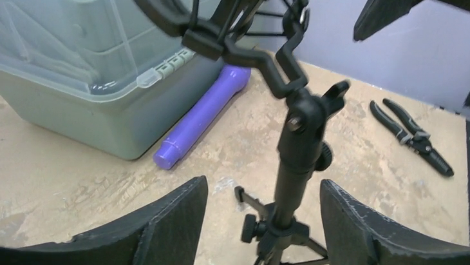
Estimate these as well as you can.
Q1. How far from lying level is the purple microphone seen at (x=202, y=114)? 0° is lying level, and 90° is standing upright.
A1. 3°.

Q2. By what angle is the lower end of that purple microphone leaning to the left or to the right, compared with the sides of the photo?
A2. 40° to the left.

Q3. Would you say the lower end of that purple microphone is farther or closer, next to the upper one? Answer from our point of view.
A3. Closer.

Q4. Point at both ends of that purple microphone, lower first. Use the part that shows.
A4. (x=159, y=166) and (x=244, y=63)

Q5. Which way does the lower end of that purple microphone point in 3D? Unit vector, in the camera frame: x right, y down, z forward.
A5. (-0.42, 0.65, -0.63)

